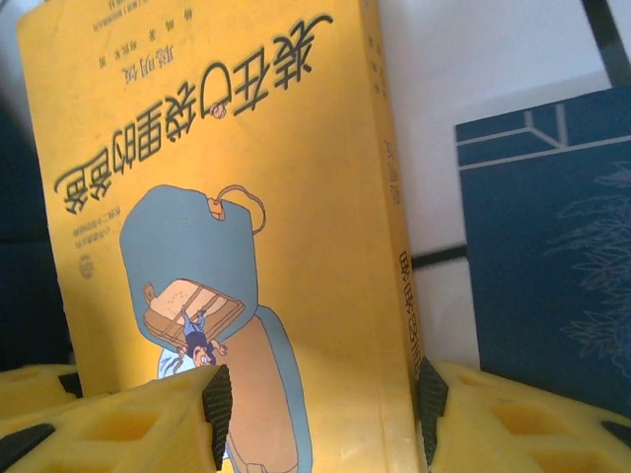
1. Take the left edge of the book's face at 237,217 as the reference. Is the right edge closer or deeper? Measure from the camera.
Closer
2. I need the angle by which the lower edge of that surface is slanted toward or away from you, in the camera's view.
1° away
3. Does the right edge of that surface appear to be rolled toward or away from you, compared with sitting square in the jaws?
Toward
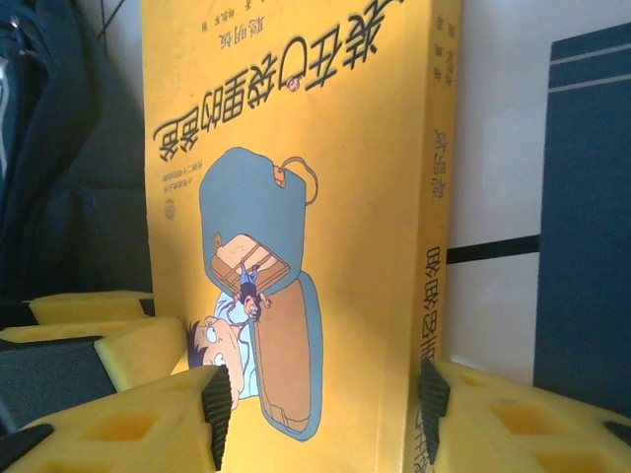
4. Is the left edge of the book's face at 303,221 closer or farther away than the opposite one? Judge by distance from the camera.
Farther away
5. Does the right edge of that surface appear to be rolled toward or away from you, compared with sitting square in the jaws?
Toward
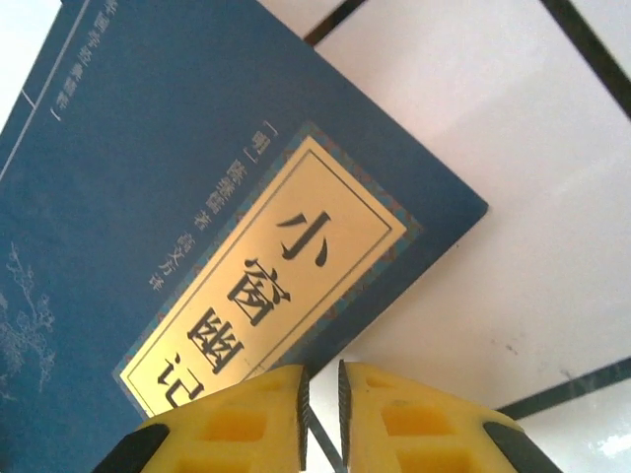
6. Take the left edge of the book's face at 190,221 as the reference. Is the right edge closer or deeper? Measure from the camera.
Closer
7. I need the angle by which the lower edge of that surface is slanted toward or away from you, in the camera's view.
4° away
